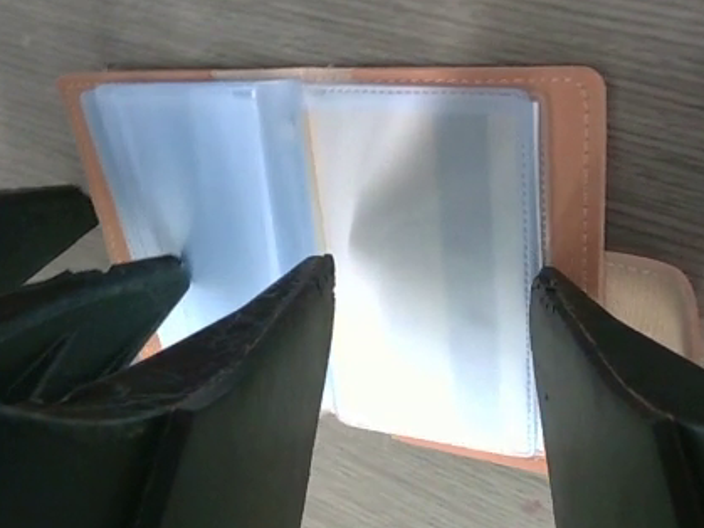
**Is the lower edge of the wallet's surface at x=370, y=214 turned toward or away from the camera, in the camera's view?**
Away

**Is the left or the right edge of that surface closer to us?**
Right

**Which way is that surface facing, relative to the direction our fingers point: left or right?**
Left

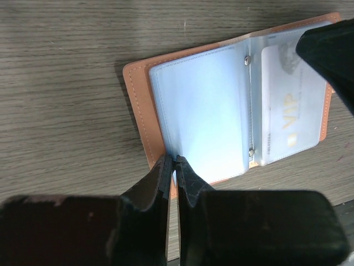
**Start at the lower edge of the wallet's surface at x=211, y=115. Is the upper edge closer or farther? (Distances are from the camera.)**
Closer

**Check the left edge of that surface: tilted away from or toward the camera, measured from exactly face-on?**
Toward

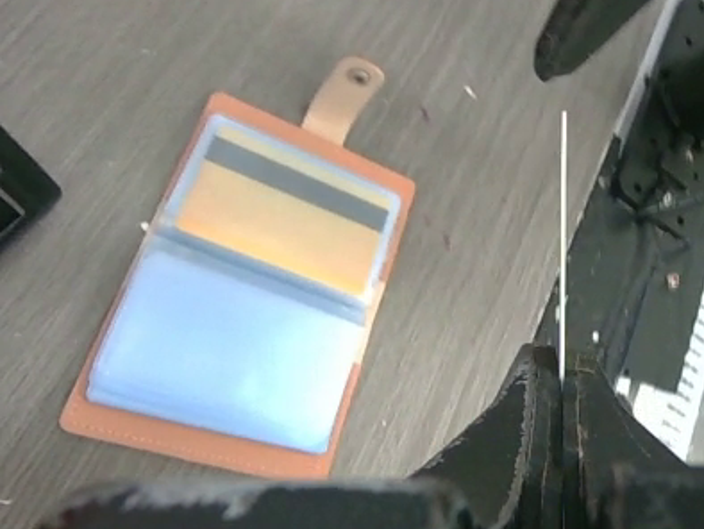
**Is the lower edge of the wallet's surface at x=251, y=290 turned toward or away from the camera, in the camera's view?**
Toward

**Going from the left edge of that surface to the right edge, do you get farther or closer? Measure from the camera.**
Farther

